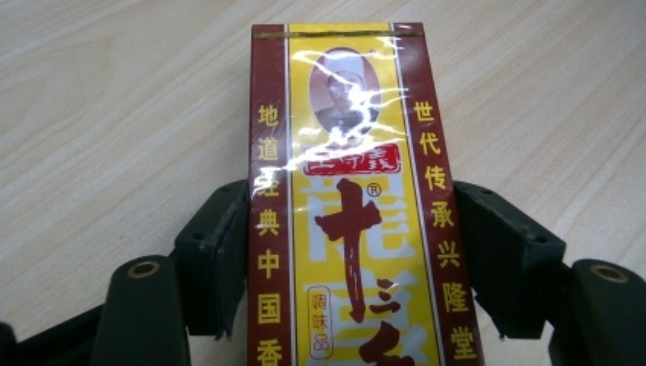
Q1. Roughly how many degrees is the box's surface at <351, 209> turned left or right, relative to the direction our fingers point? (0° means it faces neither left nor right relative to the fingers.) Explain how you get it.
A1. Normal (right, down, forward): (0.05, -0.29, -0.96)
Fingers: (0.00, -0.30, 0.95)
Result: Right by 3 deg

